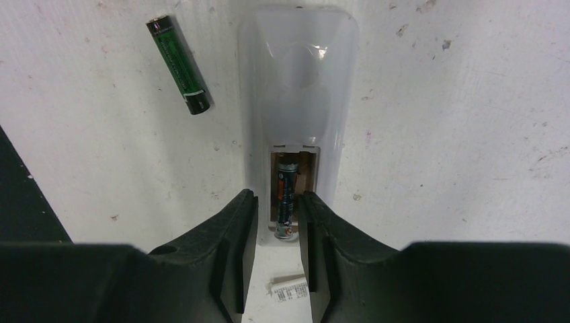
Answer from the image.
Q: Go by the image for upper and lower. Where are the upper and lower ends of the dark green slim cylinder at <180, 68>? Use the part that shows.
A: <155, 19> and <203, 112>
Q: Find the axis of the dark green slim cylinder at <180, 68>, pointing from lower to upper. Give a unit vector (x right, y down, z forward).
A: x=-0.31, y=-0.79, z=-0.53
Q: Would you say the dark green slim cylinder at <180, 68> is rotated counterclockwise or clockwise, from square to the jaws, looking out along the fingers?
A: Counterclockwise
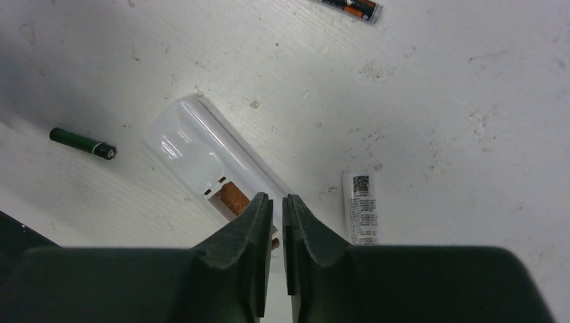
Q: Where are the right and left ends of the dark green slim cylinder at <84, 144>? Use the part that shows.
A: <115, 153> and <49, 133>
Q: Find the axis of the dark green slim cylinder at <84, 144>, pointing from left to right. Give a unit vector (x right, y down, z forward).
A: x=0.96, y=0.29, z=0.01
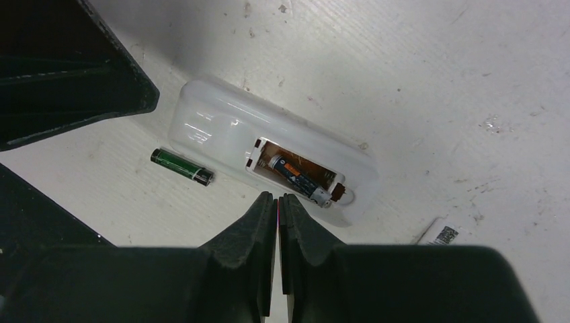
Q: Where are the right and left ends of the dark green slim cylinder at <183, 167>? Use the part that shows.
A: <212, 180> and <152, 153>
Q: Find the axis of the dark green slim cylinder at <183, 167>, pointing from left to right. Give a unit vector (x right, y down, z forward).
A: x=0.91, y=0.41, z=0.01
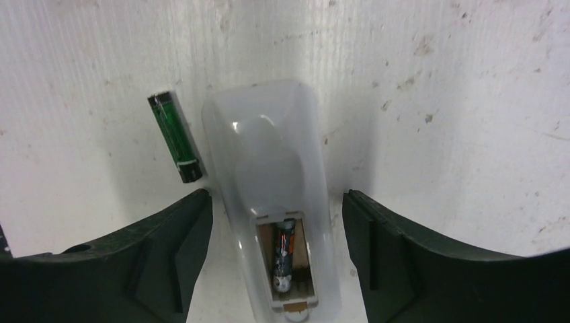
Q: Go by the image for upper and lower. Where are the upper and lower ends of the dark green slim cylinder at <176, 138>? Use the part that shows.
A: <158, 93> and <194, 181>
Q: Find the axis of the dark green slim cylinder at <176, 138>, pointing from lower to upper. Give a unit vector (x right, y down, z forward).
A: x=-0.28, y=-0.91, z=-0.30
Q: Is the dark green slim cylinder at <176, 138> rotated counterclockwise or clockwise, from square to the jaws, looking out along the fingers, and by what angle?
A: Counterclockwise by 20°
